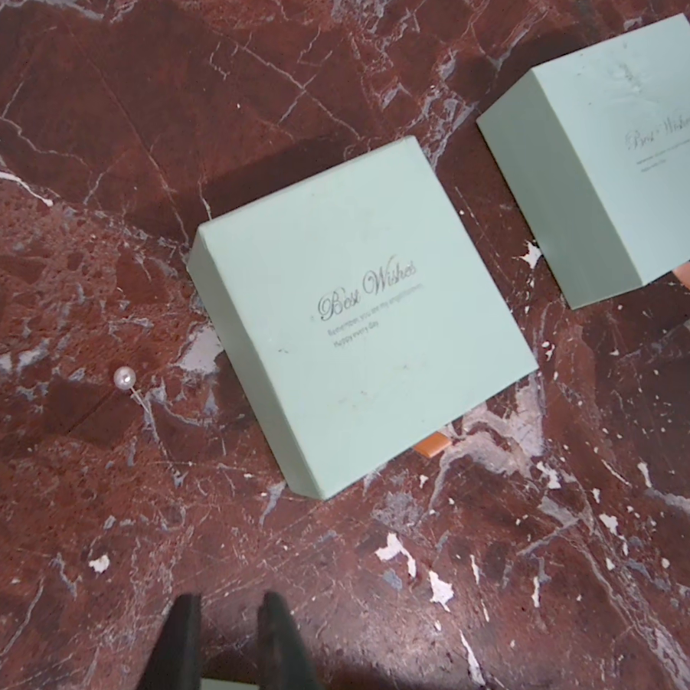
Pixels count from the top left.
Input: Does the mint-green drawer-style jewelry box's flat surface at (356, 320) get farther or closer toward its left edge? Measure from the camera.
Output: closer
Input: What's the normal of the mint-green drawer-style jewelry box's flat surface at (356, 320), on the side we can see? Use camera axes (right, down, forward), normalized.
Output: x=0.39, y=-0.19, z=-0.90
